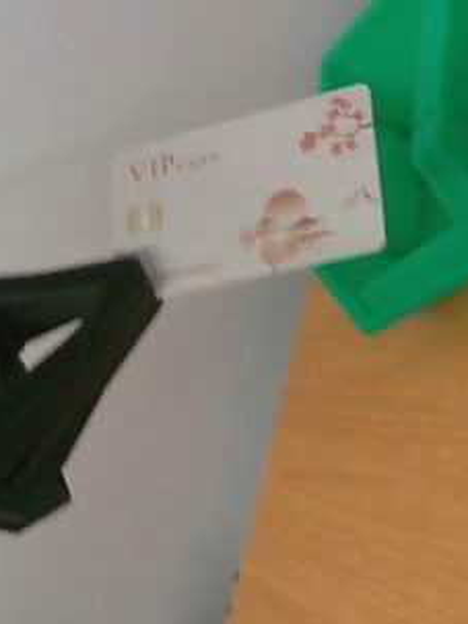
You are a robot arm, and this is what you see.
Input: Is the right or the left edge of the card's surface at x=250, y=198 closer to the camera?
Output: the right edge
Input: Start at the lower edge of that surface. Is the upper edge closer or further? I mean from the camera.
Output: further
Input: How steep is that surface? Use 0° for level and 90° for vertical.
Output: 46 deg
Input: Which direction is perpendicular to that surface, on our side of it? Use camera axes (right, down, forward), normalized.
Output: (-0.33, -0.38, -0.86)
